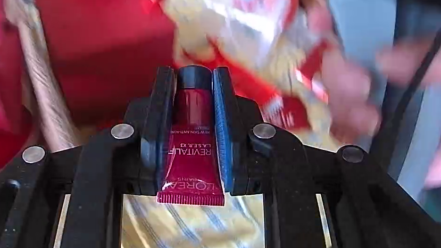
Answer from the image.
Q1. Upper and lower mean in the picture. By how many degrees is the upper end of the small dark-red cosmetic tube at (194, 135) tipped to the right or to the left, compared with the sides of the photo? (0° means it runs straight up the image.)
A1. 1° right

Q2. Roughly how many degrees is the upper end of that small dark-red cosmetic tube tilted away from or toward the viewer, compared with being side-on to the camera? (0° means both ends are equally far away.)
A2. 36° away

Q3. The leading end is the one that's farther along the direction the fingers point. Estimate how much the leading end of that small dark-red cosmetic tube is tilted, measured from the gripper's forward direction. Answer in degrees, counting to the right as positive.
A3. 2

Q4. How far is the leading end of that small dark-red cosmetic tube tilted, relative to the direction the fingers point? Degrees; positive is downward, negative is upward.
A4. -14

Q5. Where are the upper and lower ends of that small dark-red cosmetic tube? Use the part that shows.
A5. (195, 65) and (192, 205)

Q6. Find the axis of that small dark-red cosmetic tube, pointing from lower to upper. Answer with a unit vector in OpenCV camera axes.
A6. (-0.05, -0.80, 0.59)

